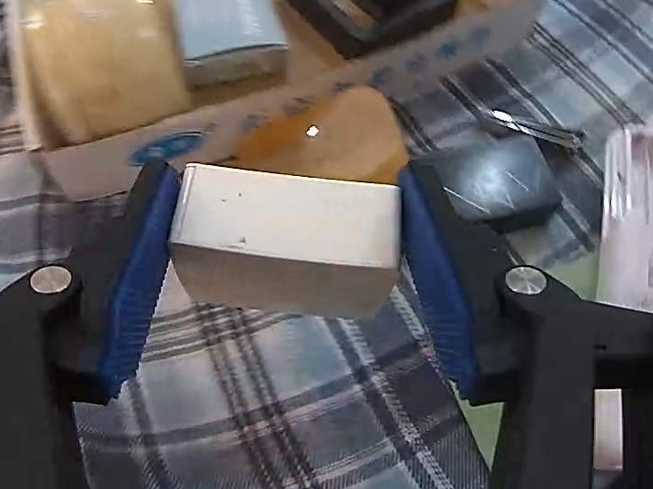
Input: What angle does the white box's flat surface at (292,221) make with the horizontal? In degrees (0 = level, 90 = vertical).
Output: 6 degrees
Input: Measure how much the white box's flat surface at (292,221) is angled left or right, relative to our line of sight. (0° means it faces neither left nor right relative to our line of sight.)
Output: 3 degrees right
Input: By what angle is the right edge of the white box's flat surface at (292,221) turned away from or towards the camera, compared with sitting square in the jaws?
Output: 2 degrees away from the camera
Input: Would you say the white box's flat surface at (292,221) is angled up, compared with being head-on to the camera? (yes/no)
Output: yes
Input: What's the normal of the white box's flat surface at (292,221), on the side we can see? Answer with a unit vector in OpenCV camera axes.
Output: (0.10, -0.37, -0.92)
